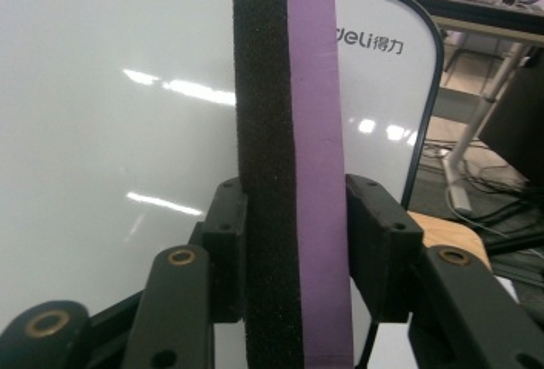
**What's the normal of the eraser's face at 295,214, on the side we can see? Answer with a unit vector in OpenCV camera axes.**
[-0.04, 0.01, -1.00]

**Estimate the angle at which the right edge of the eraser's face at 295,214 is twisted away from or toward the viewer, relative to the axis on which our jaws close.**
4 degrees toward

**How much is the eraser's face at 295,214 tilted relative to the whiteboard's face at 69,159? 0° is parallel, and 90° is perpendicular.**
4 degrees

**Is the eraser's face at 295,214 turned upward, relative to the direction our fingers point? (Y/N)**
Y

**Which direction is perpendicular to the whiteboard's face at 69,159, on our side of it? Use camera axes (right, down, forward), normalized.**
[-0.08, -0.06, -1.00]

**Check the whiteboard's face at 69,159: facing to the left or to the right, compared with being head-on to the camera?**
left

